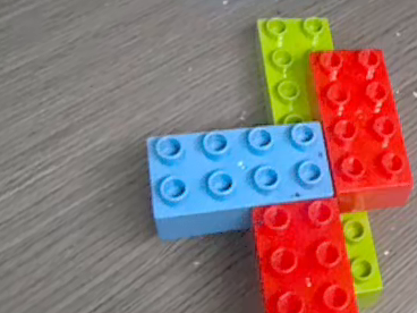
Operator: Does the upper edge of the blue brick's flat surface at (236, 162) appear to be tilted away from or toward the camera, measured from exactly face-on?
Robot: Away
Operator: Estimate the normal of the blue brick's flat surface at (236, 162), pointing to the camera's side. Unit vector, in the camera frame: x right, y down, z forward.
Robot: x=-0.02, y=-0.46, z=-0.89
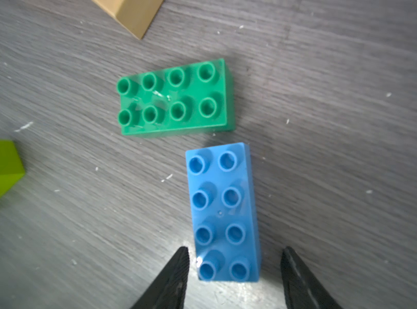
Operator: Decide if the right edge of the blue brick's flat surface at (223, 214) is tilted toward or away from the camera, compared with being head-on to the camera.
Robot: Toward
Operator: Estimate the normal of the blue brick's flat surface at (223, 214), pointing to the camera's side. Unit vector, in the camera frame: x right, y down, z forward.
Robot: x=-0.36, y=-0.03, z=-0.93
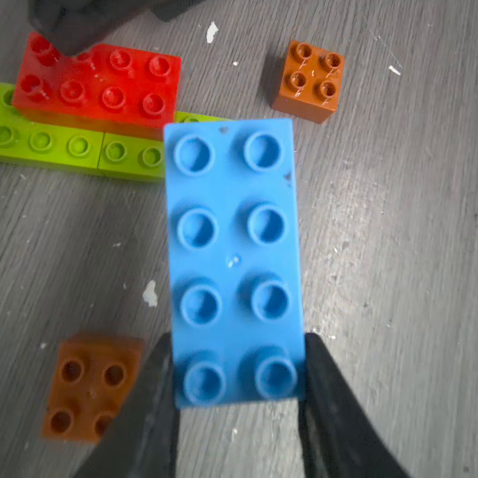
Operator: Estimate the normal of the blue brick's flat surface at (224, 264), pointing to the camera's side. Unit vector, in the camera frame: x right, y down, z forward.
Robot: x=0.05, y=0.16, z=-0.99
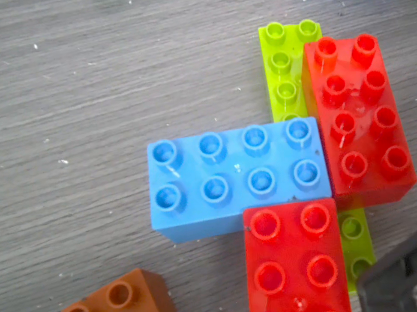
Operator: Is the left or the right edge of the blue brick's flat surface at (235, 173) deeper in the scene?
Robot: Left
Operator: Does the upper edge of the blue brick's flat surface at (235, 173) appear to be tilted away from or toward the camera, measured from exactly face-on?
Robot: Away
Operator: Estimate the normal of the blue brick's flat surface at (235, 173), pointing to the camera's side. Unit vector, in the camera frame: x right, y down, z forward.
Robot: x=-0.30, y=-0.47, z=-0.83
